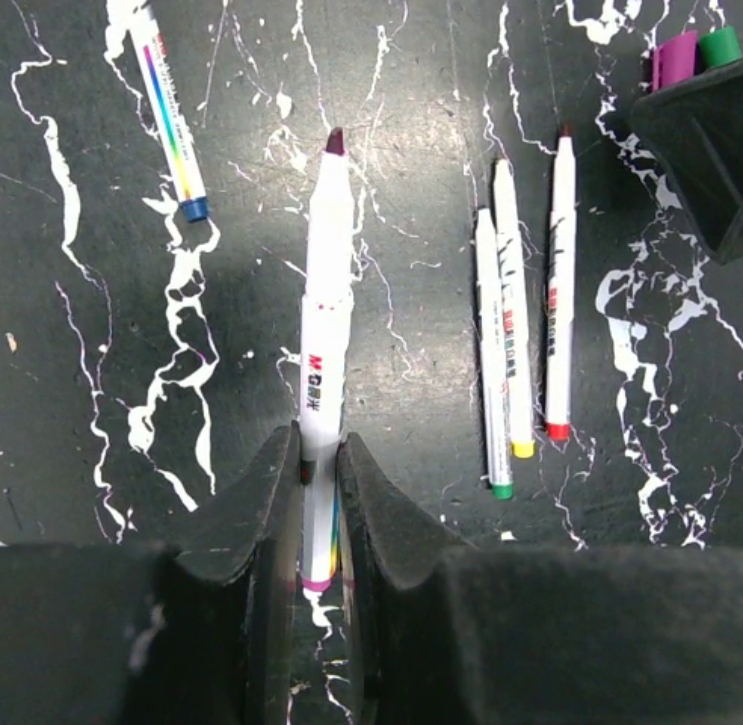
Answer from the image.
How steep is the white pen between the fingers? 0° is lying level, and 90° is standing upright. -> 14 degrees
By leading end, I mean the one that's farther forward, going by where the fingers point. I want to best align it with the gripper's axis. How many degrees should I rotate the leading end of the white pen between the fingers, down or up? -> turn it 66 degrees down
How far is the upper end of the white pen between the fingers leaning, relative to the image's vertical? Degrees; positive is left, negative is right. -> -3
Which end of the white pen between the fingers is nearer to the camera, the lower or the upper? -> the upper end
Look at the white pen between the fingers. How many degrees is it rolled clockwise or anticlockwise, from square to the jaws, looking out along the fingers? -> 3 degrees clockwise
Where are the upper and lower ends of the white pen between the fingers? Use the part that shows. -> (335, 128) and (313, 590)
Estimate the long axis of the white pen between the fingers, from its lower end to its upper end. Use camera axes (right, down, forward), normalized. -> x=0.08, y=-0.90, z=-0.43
